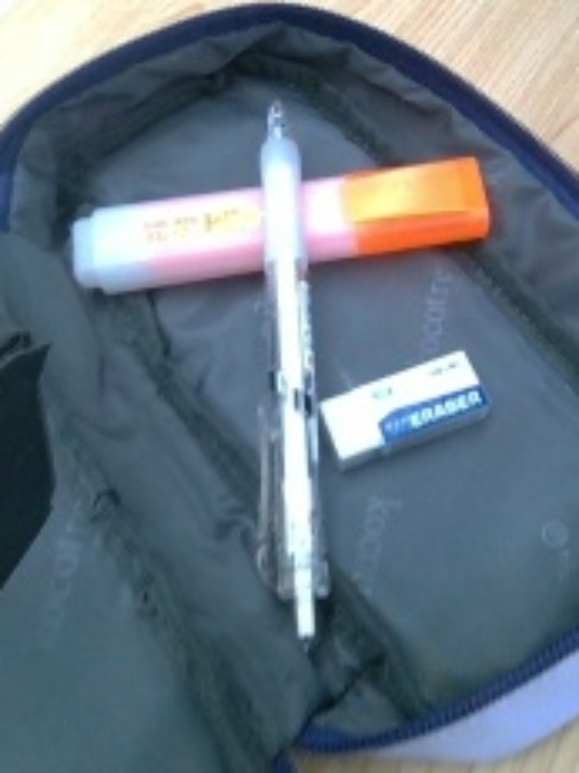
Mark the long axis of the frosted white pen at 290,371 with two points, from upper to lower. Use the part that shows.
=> 281,105 and 299,638
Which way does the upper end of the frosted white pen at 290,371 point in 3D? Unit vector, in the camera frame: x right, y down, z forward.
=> [-0.03, -0.96, 0.29]
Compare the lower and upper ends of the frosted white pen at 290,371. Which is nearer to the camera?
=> lower
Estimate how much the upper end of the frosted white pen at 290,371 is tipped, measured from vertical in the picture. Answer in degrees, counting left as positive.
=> 2
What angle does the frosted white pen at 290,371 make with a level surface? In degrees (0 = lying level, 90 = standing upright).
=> 9°
